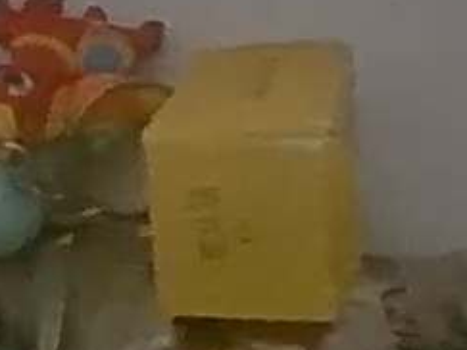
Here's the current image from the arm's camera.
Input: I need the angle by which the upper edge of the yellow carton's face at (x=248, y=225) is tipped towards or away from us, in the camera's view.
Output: Towards us by 18°.
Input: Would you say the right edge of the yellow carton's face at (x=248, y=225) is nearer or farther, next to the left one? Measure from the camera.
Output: Nearer.
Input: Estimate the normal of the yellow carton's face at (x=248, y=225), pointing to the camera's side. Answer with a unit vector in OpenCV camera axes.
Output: [-0.27, 0.26, -0.93]
